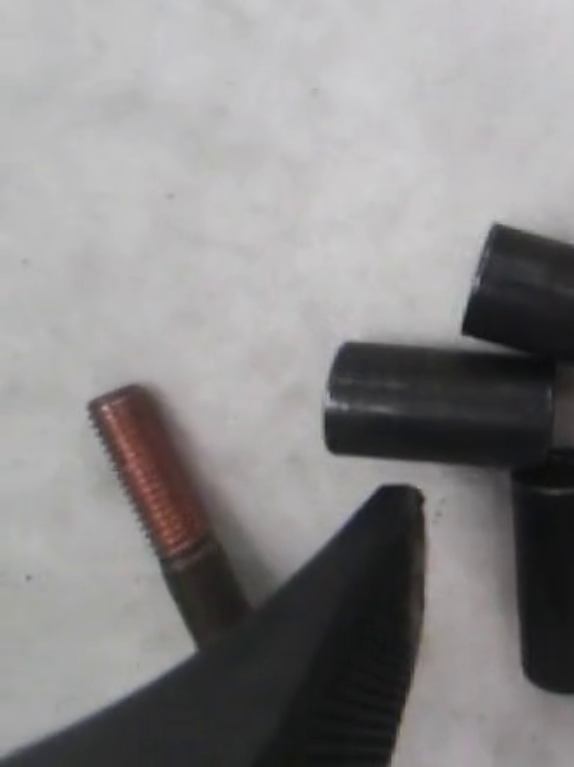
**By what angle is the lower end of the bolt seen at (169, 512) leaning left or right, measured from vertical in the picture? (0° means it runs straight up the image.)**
24° right

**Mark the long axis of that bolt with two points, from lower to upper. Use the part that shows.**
(224, 634) and (114, 391)

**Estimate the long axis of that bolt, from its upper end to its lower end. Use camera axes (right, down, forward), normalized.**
(0.40, 0.92, -0.02)

